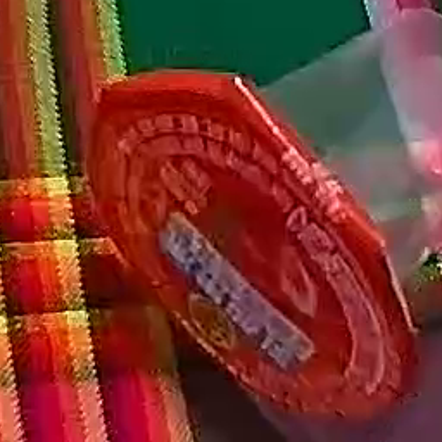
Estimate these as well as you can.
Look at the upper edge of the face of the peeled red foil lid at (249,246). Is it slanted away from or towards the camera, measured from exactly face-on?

Towards.

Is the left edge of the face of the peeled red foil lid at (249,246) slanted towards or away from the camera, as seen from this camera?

Away.

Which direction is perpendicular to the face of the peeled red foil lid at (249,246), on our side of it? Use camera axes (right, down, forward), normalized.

x=-0.64, y=0.50, z=-0.58

